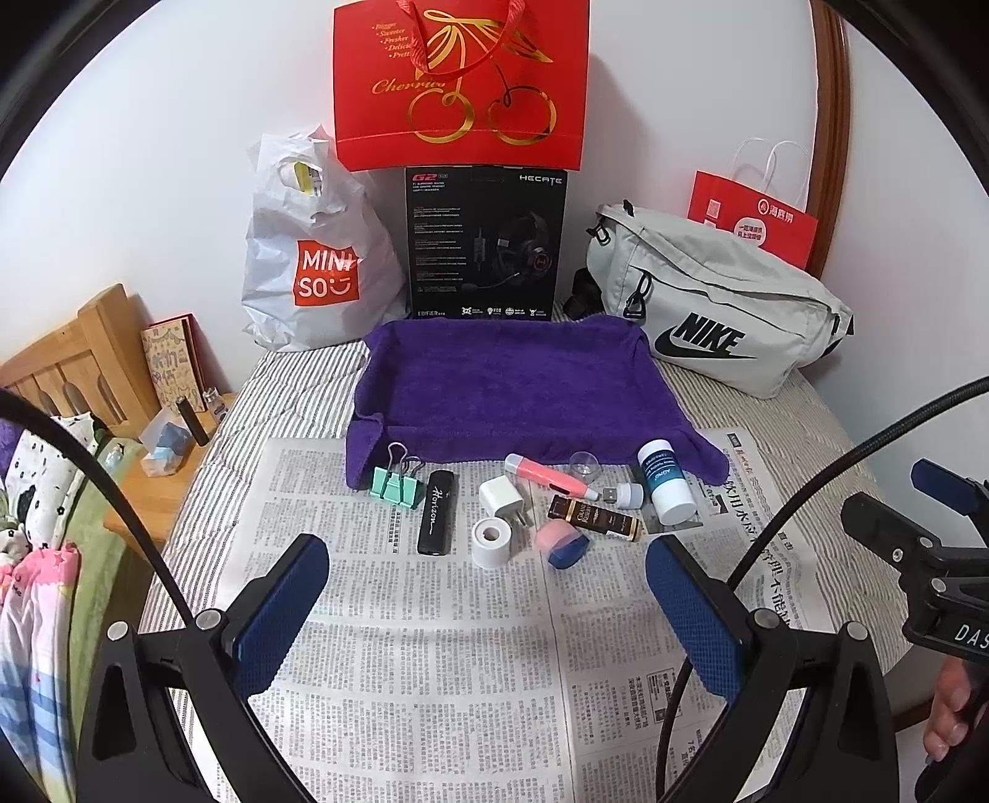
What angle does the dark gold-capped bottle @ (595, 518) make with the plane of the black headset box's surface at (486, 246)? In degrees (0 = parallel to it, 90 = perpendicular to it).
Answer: 24 degrees
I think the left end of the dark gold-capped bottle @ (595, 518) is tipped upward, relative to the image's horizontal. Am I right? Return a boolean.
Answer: True
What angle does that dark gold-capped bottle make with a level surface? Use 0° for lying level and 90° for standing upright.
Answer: 0 degrees
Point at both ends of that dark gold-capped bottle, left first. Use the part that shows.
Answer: (549, 504) and (642, 531)
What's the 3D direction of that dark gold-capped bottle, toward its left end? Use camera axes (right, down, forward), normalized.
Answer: x=-0.94, y=-0.25, z=0.25
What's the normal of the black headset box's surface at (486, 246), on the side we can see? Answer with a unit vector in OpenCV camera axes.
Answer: x=0.06, y=0.64, z=-0.77
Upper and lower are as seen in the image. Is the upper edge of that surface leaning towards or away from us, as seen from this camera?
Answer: Towards us
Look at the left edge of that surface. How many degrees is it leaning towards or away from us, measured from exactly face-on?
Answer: 3 degrees towards us
